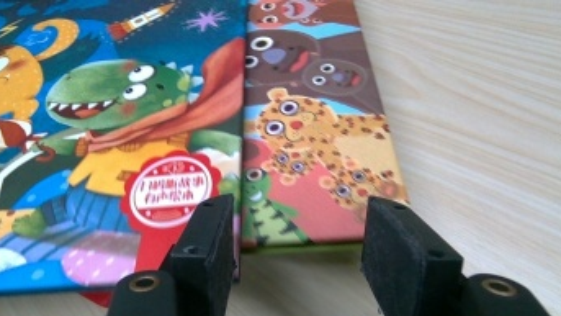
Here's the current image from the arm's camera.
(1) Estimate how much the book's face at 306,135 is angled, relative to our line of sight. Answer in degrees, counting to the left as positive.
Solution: 1
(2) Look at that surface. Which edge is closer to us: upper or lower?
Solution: Lower.
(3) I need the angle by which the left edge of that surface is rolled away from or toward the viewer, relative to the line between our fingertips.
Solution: Away by 7 degrees.
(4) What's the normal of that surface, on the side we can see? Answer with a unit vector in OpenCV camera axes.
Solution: [-0.07, -0.64, -0.77]
